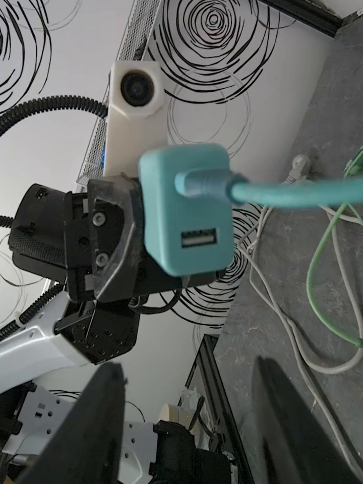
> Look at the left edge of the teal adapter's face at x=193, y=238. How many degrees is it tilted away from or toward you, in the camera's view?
toward by 12 degrees
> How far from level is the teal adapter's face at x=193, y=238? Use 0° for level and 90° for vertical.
88 degrees
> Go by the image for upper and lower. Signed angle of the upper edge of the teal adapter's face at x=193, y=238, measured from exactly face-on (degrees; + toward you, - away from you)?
16
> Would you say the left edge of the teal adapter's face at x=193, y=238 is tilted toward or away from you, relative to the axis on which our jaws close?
toward
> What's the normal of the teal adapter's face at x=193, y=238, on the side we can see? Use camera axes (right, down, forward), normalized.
[0.16, 0.29, -0.94]
